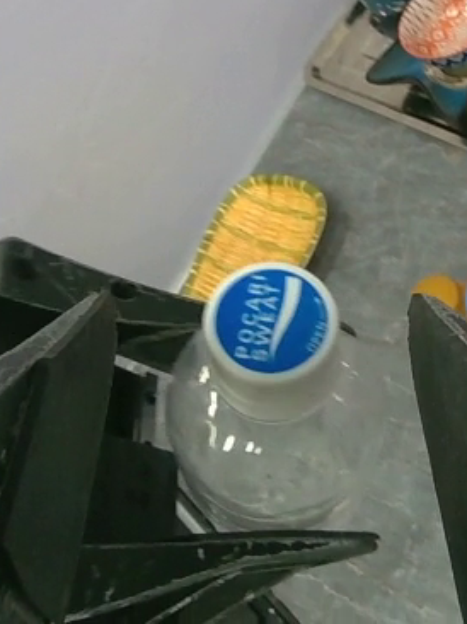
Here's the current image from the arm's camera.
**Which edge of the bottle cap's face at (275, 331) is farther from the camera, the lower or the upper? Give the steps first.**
Normal (right, down, forward): x=-0.07, y=-0.37, z=-0.93
Result: upper

